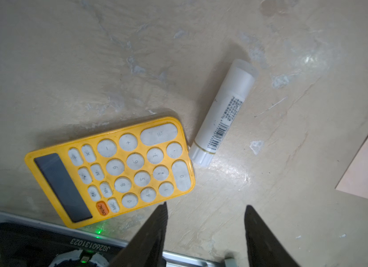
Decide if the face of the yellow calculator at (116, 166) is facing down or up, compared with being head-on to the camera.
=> Down.
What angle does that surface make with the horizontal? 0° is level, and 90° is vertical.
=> 3°.
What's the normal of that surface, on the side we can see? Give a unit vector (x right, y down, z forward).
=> (0.03, 0.33, -0.94)
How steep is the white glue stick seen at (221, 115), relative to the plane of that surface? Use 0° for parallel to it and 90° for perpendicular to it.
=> 1°.
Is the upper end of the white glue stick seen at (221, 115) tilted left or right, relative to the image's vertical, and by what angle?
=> 28° right.
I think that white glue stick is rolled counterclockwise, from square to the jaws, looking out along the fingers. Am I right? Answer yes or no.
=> No.
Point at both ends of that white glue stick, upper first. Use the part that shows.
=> (248, 63) and (195, 163)
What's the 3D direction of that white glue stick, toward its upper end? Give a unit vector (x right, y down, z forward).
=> (0.44, -0.85, -0.30)
